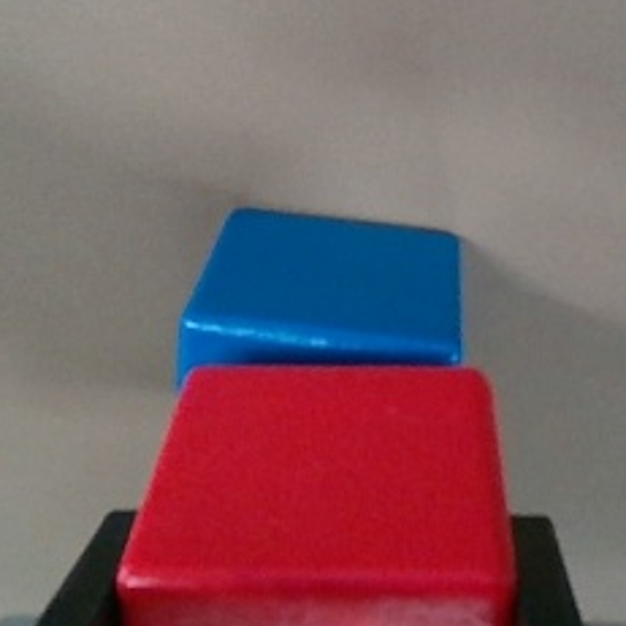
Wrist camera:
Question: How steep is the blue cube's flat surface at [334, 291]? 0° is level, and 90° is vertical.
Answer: 88 deg.

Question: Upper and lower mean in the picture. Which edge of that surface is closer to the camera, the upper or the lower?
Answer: Lower.

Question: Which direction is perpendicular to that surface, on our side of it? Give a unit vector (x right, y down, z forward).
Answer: x=0.07, y=-0.85, z=-0.53

